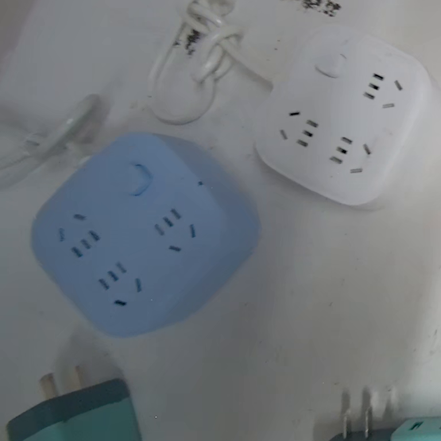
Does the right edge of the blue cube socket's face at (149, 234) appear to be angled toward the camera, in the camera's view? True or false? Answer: true
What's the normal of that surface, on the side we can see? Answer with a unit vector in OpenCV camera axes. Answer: x=-0.62, y=-0.01, z=-0.79
